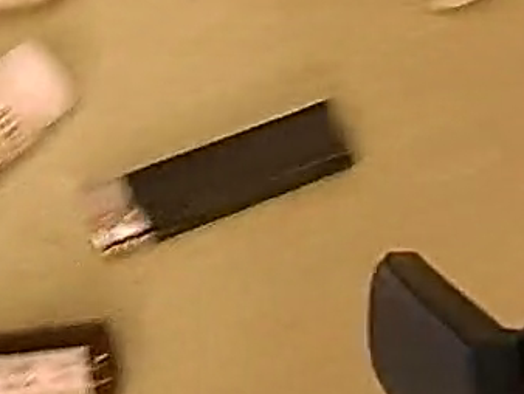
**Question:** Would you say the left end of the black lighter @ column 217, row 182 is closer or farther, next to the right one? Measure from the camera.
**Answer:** closer

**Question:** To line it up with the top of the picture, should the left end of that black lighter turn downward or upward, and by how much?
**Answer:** turn it up by 22°

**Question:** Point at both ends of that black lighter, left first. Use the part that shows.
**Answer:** column 88, row 233 and column 345, row 129

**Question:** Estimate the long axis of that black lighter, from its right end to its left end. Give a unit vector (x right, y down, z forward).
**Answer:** [-0.91, 0.37, -0.17]

